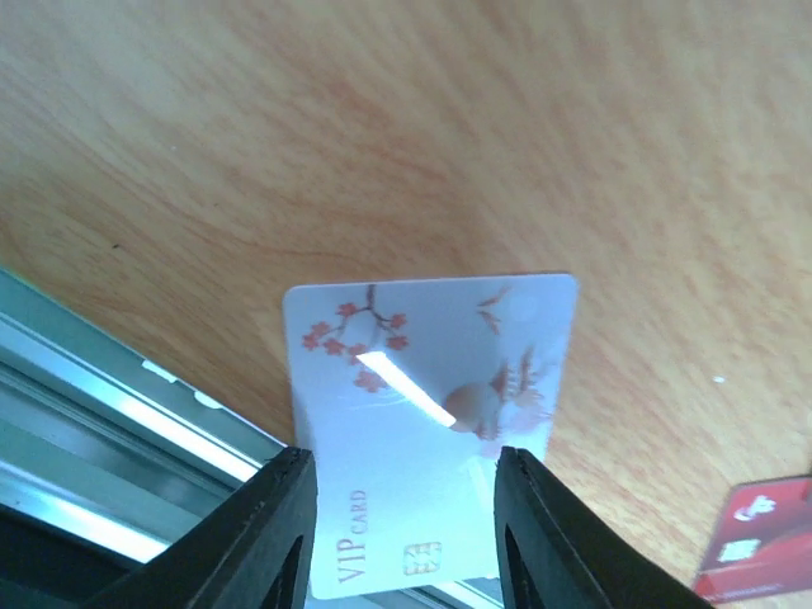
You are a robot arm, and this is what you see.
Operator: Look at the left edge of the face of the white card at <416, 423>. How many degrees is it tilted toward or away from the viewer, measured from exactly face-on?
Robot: 13 degrees toward the viewer
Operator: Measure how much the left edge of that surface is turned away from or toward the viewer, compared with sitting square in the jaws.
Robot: 10 degrees toward the viewer
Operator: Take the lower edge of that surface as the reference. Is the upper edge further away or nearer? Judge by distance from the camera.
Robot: nearer
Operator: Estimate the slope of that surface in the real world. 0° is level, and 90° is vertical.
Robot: 1 degree
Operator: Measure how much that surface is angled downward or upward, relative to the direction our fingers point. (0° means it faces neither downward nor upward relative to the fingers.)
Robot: 0 degrees
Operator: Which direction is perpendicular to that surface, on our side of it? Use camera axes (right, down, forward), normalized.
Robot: (0.16, 0.44, -0.88)
